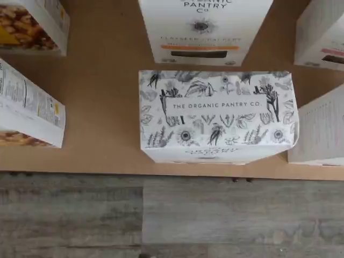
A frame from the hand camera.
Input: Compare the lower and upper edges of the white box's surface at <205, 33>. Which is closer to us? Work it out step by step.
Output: Normal (right, down, forward): [0.04, 0.99, -0.16]
Result: upper
